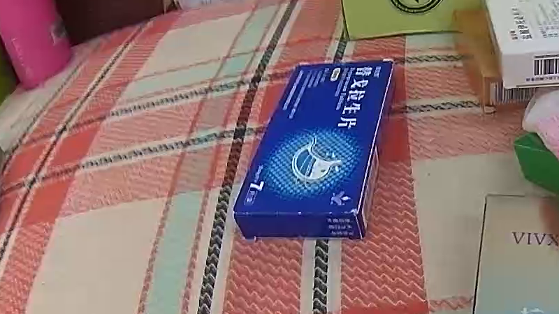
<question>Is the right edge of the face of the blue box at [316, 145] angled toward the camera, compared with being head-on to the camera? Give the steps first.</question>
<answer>Normal (right, down, forward): (-0.27, -0.73, -0.63)
Result: Yep</answer>
